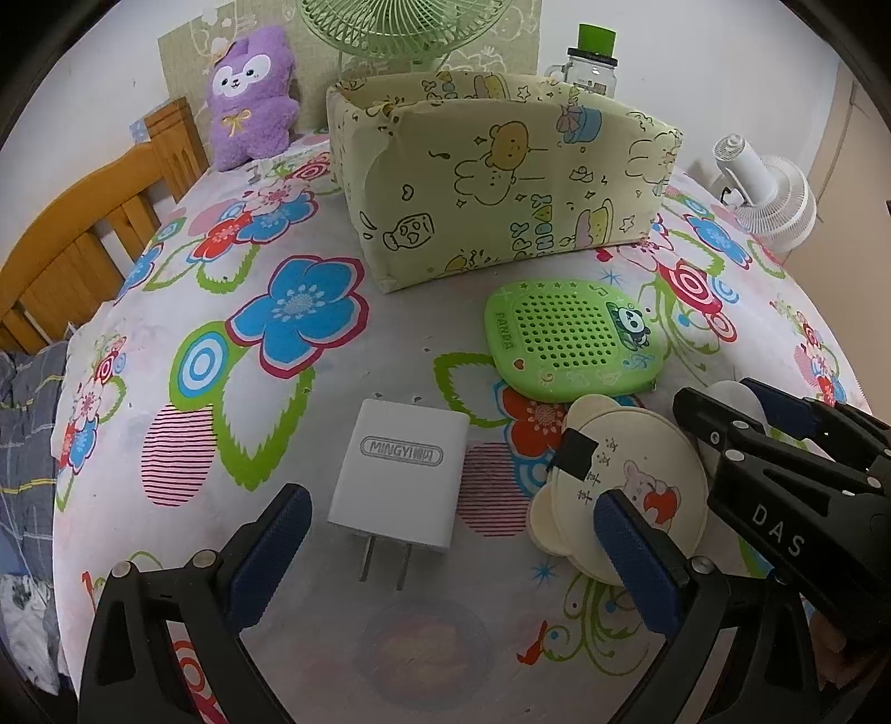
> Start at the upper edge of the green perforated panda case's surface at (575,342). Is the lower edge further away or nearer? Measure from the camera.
nearer
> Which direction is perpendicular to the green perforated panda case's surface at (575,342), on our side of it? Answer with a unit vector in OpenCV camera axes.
(-0.01, -0.59, -0.81)
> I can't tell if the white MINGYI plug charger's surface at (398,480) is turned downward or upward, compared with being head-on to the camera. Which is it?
up
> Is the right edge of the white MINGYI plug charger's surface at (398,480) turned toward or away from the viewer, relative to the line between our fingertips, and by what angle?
1° toward
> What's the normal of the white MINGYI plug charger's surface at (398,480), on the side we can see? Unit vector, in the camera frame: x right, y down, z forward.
(-0.02, -0.59, -0.81)
